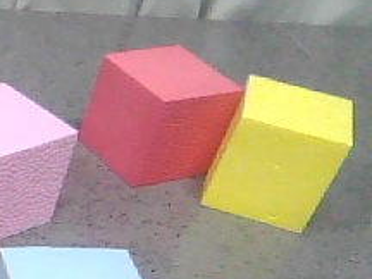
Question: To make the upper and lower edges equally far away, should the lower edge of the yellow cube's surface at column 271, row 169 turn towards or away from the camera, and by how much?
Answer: turn it towards the camera by 29 degrees

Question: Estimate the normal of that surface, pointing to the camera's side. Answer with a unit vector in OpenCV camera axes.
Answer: x=-0.11, y=0.46, z=-0.88

